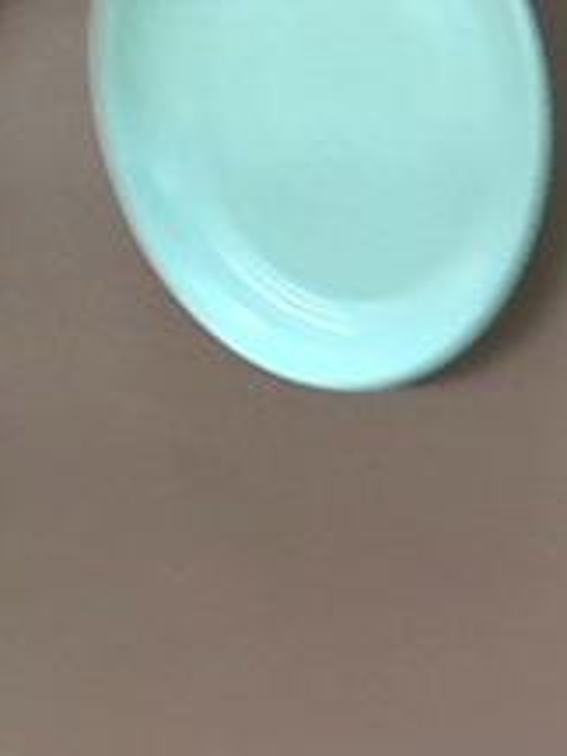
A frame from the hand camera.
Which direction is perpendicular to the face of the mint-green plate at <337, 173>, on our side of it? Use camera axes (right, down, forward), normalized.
[-0.55, 0.29, -0.78]

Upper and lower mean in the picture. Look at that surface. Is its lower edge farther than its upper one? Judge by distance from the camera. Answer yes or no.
yes

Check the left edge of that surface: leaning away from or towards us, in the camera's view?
away from us

